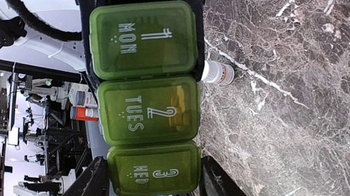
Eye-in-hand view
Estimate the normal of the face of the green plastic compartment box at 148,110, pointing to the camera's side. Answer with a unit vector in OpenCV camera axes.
(0.18, 0.28, -0.95)
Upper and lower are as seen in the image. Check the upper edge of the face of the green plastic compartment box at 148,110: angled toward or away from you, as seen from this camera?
Toward me
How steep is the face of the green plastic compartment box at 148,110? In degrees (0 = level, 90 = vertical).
65°
